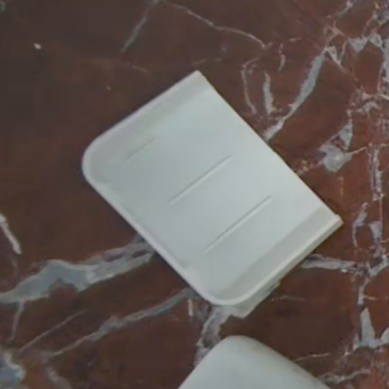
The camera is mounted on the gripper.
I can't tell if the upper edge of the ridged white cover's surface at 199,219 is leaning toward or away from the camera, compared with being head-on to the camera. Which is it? Away.
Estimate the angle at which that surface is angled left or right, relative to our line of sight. Left by 3°.
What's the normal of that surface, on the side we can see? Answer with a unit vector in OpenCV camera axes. x=-0.06, y=-0.32, z=-0.95
